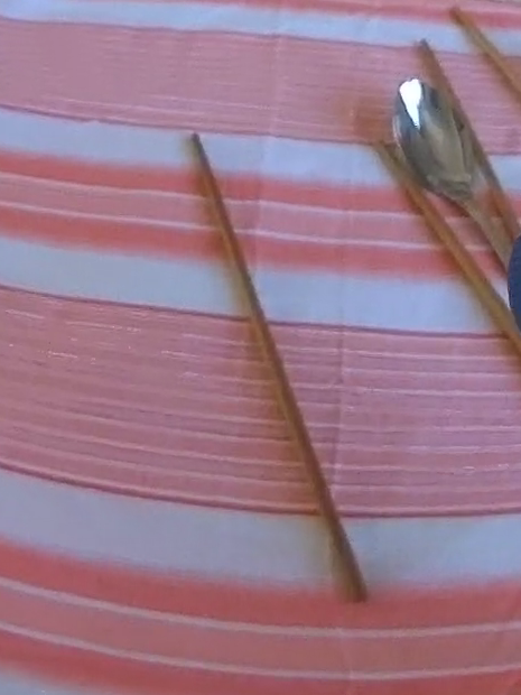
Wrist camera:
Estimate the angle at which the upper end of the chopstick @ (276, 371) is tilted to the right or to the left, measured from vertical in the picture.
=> 20 deg left
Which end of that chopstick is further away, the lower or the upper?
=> Upper
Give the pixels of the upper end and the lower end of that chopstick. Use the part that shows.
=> (192, 134) and (363, 601)
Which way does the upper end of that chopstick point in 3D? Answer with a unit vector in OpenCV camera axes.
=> [-0.30, -0.85, 0.43]
